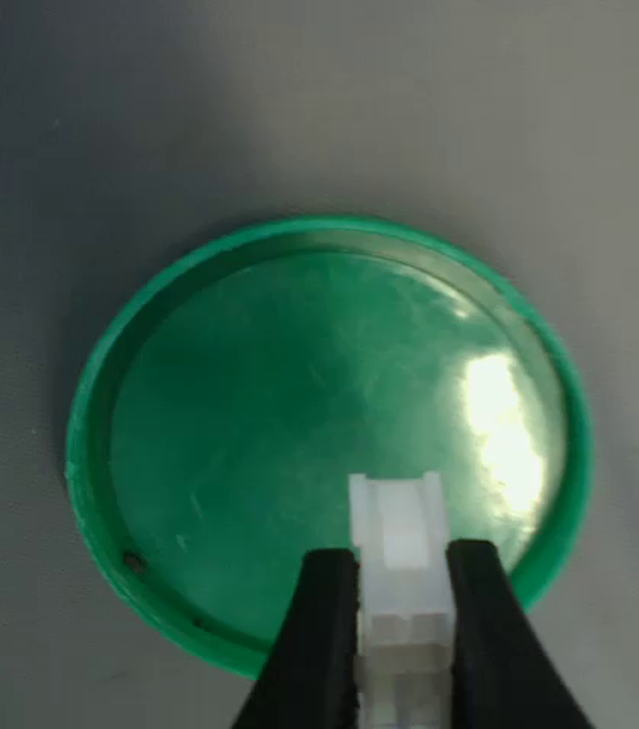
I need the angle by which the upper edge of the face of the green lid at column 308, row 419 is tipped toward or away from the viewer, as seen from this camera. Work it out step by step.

Normal (right, down, forward): x=0.02, y=0.36, z=-0.93
Result: Toward by 24°.

